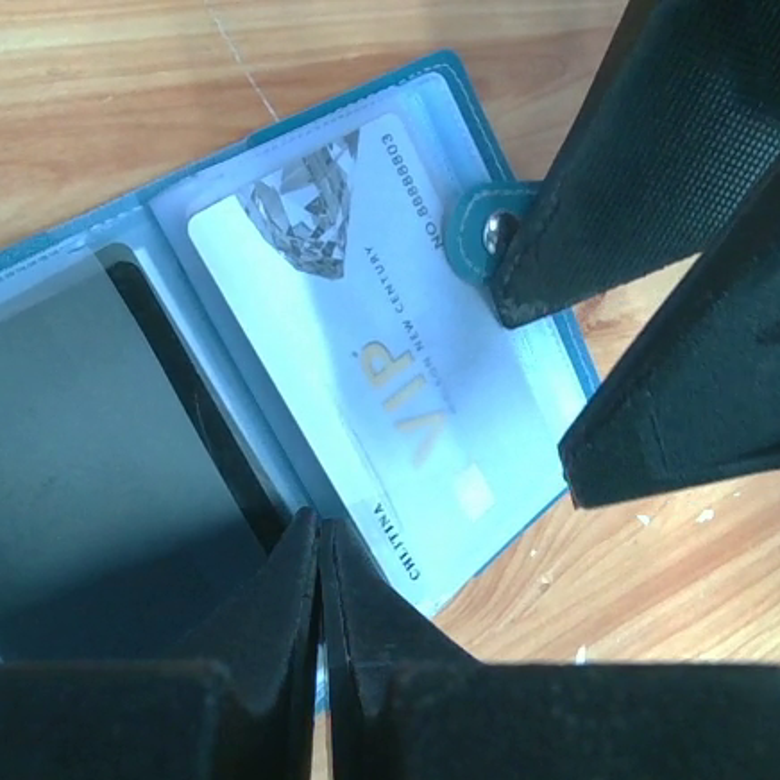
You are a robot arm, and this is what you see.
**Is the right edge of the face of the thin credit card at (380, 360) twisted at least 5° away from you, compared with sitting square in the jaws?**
Yes.

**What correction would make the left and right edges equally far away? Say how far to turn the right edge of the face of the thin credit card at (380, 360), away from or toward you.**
Turn it 33° toward me.

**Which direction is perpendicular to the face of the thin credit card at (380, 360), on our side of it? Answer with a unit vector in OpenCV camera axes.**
[0.56, -0.08, -0.83]

